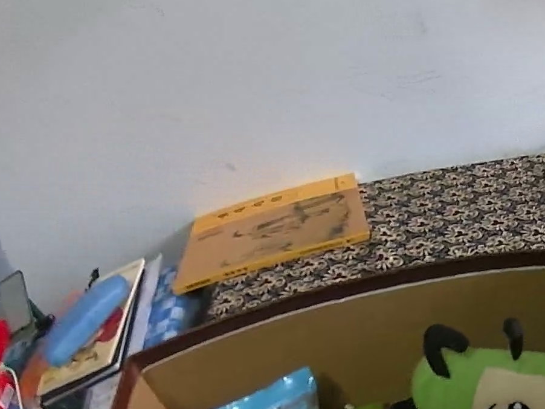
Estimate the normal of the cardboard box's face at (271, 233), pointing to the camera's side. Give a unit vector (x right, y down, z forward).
[-0.30, -0.84, -0.44]
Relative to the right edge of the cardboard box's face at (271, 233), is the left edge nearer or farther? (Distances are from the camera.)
farther
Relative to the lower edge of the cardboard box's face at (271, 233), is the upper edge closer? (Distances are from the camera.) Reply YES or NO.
NO
